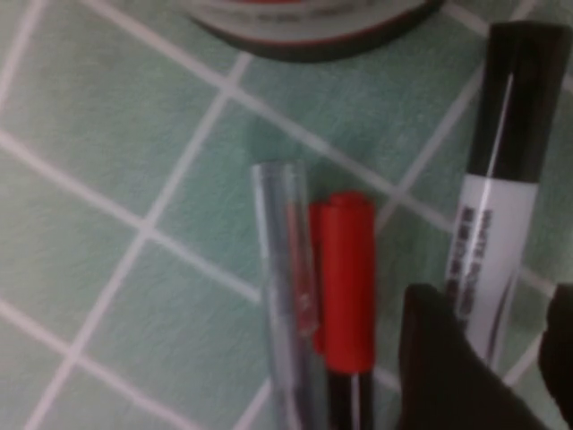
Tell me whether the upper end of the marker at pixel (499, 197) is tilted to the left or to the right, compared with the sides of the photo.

To the right.

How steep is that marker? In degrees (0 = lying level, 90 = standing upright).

2 degrees.

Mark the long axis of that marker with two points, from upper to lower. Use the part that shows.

(535, 22) and (465, 361)

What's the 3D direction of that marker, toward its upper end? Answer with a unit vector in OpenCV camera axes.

x=0.12, y=-0.97, z=-0.20

